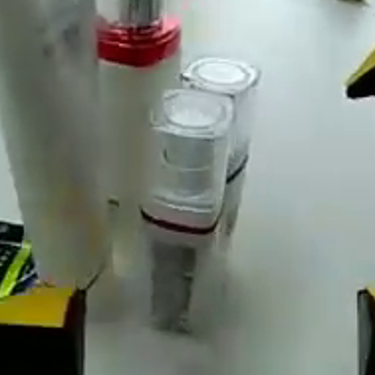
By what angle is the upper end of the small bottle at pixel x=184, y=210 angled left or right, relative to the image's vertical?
right by 8 degrees
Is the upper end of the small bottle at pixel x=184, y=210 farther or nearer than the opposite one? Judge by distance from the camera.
nearer
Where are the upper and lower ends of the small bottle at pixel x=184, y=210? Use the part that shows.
x=201, y=90 and x=168, y=330
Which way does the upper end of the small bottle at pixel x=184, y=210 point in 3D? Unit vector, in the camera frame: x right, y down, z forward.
x=0.11, y=-0.80, z=-0.59
